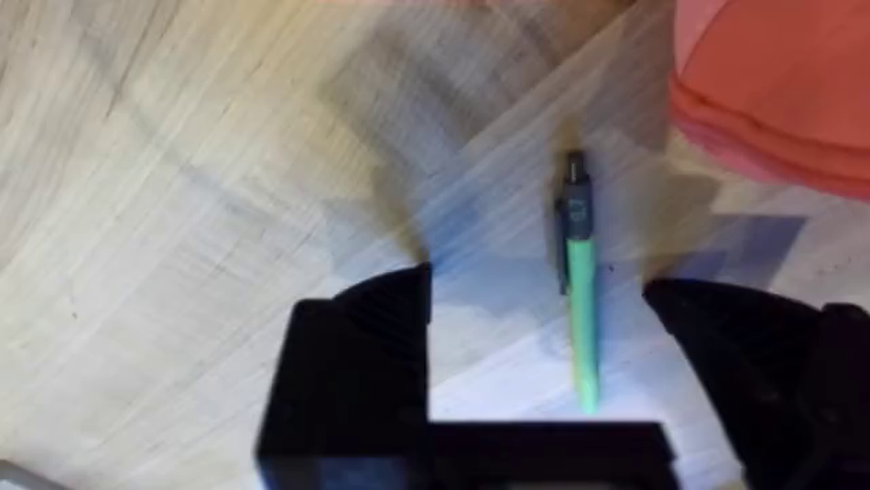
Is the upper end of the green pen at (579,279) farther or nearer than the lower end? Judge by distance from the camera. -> Nearer.
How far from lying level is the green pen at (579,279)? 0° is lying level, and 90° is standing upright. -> 1°.
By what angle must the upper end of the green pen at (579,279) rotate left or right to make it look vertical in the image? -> Turn it 4° right.
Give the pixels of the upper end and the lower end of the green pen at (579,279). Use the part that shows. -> (571,151) and (588,413)
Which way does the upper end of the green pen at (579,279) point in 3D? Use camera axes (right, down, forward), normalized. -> x=-0.22, y=-0.79, z=-0.58
